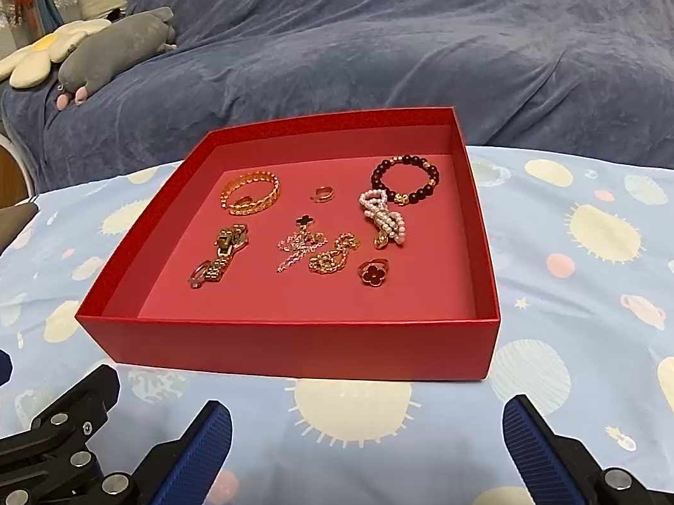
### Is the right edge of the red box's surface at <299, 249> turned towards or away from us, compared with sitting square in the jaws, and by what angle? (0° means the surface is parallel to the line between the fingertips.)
Towards us by 7°

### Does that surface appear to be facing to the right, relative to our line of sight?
No

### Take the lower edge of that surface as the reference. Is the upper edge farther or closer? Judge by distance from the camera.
Farther

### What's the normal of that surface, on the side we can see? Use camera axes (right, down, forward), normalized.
x=-0.16, y=-0.73, z=-0.67

